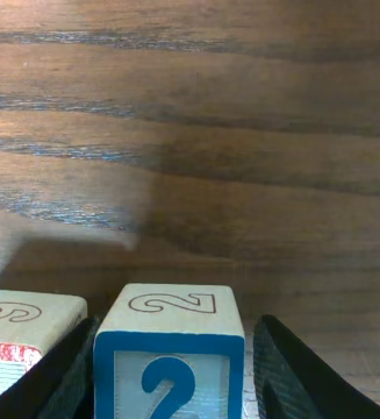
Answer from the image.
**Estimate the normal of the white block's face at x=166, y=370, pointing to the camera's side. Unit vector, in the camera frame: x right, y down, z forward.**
x=-0.02, y=0.11, z=-0.99

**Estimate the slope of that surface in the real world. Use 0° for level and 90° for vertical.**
0 deg

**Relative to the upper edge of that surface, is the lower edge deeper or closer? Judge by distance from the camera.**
deeper

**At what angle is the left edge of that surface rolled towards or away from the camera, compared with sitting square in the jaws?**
3 deg away

